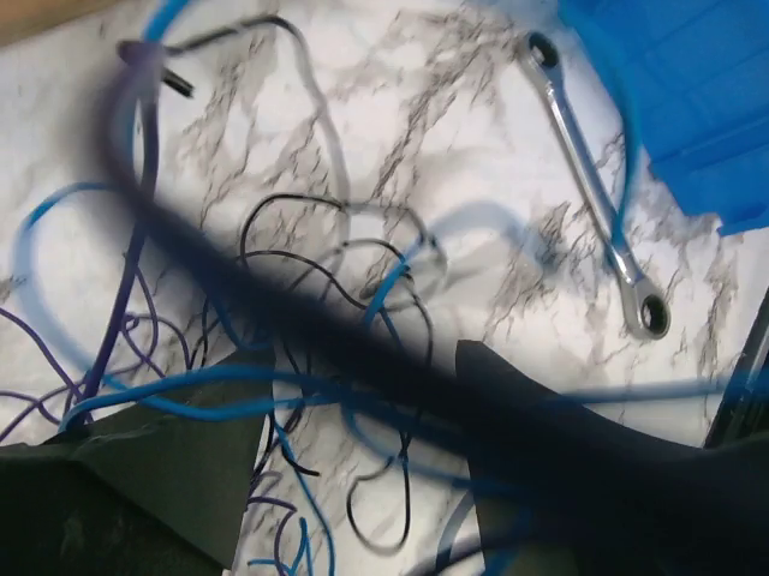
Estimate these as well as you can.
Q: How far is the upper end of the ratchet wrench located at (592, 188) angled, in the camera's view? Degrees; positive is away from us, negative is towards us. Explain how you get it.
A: Ends: upper (527, 34); lower (655, 340)
Axis, lower to upper (right, down, forward): (-0.40, -0.92, -0.03)
Result: -1
